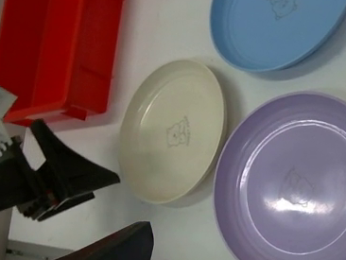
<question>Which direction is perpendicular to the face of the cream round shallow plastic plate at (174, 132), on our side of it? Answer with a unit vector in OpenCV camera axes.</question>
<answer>[-0.71, -0.25, -0.65]</answer>
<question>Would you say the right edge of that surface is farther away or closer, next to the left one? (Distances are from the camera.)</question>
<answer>Closer</answer>
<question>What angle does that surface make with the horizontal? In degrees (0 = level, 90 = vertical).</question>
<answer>0°</answer>
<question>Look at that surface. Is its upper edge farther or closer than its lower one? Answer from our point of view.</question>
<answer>Farther</answer>
